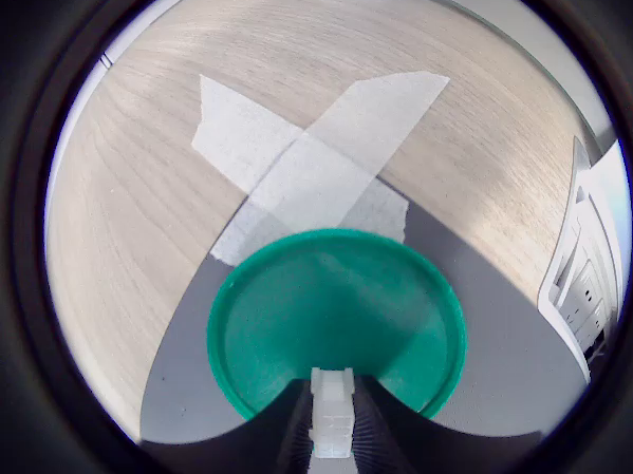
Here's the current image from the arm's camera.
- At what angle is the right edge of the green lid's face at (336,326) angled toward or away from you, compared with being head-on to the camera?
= Toward by 1 deg
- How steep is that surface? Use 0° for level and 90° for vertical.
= 2 deg
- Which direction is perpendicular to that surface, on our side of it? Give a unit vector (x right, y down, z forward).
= (-0.09, -0.10, -0.99)
